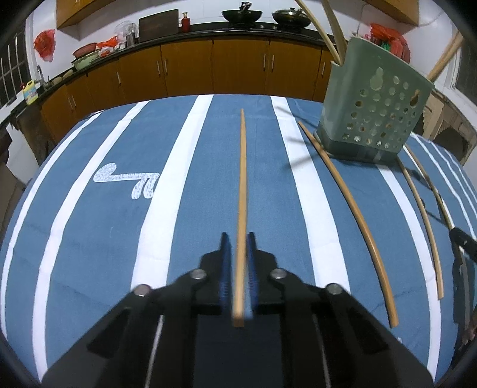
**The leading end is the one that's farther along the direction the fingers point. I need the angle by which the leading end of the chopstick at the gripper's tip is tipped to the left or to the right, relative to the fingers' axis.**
3 degrees to the right

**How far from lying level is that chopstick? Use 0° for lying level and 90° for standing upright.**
1 degree

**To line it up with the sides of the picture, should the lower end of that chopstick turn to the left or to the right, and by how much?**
Turn it 1 degree to the right

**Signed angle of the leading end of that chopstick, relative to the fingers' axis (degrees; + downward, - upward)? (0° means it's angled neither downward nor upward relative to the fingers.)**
-36

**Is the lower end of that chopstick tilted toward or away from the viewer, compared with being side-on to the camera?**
Toward the viewer

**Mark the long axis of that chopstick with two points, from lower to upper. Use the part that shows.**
column 238, row 326 and column 244, row 109

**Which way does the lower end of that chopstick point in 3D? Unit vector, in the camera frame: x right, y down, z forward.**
[-0.03, 0.77, -0.63]

